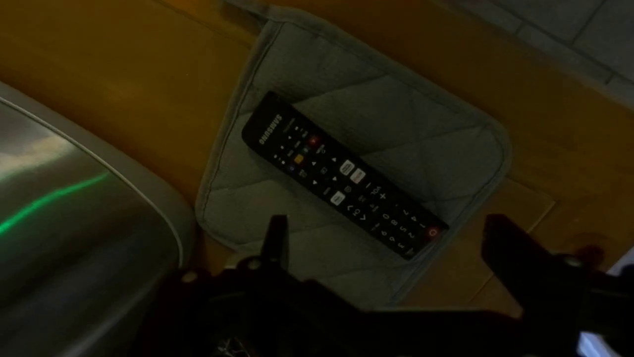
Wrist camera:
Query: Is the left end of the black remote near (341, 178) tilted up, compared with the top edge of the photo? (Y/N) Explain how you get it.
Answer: Ends: left (253, 111); right (432, 248)
Result: Y
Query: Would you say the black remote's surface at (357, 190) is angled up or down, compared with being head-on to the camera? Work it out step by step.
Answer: Normal (right, down, forward): (-0.09, 0.41, -0.91)
Result: down
